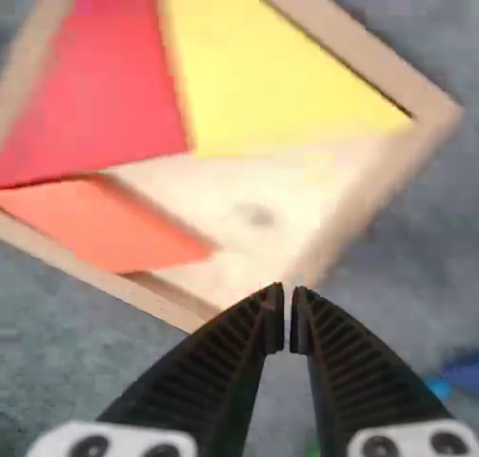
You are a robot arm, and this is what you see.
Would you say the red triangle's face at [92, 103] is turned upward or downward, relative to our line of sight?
Down.
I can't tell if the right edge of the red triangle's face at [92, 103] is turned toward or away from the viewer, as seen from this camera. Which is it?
Toward.
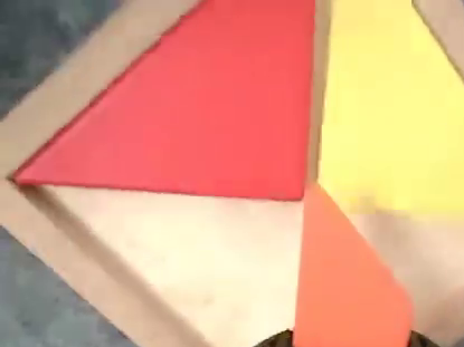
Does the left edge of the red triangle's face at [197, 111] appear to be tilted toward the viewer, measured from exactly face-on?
No.
